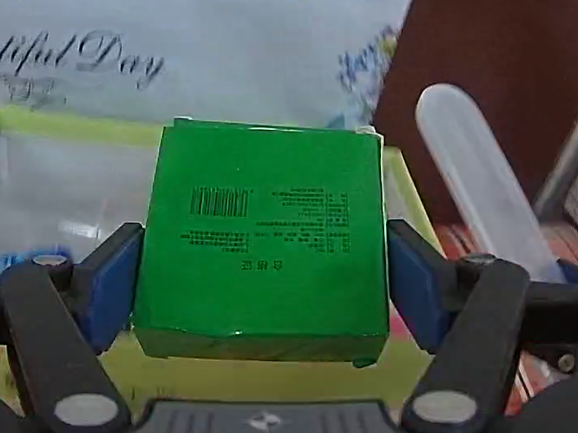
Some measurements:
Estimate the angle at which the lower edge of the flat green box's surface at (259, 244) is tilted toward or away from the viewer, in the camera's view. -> Toward by 22 degrees
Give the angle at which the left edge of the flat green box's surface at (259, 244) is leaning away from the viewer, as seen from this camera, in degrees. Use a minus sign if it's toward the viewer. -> -1
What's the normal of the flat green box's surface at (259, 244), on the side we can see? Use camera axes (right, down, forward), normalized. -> [0.05, -0.41, -0.91]
